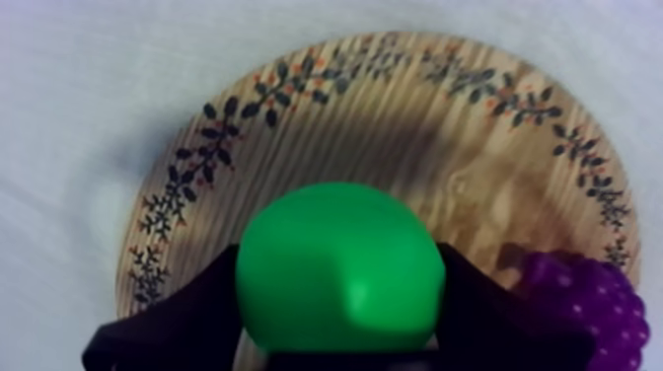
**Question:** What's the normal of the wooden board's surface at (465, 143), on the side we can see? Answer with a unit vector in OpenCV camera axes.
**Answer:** [-0.04, 0.20, -0.98]

